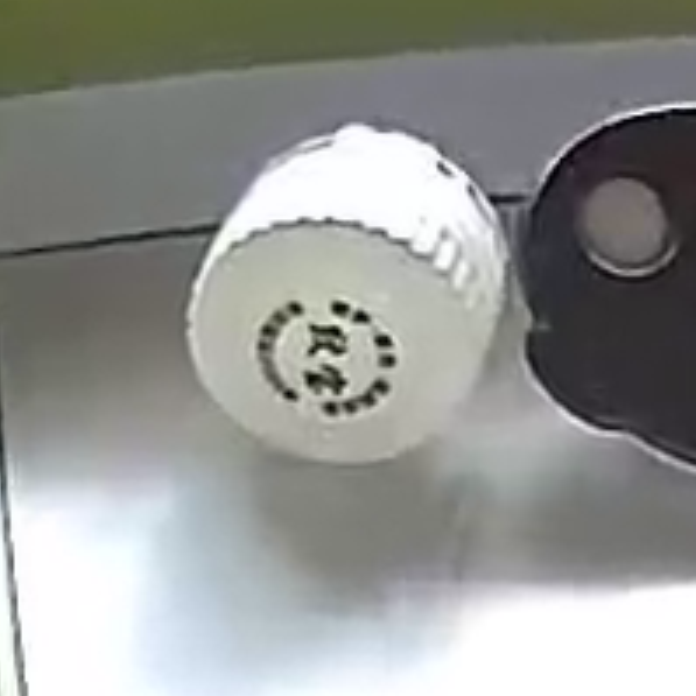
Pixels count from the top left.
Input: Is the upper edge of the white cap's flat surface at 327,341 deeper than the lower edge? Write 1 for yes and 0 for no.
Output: 0
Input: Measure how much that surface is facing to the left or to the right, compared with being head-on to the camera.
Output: 14° to the left
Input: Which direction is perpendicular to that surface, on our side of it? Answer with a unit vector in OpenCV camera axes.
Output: [-0.20, 0.47, -0.86]
